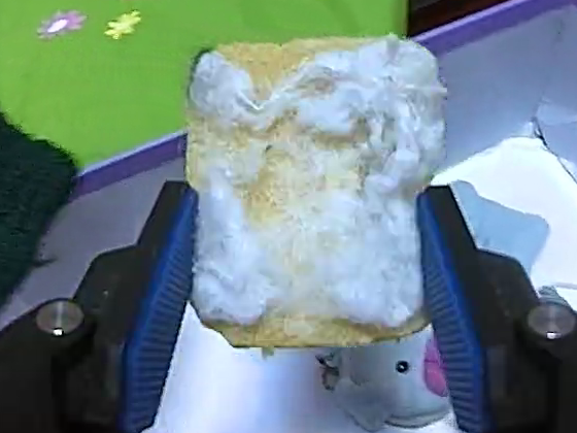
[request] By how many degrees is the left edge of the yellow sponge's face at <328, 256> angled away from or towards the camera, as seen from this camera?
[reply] 2 degrees away
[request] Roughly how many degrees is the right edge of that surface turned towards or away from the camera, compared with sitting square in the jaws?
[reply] 4 degrees towards
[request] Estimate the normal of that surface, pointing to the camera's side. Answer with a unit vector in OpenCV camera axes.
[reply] (-0.09, -0.08, -0.99)
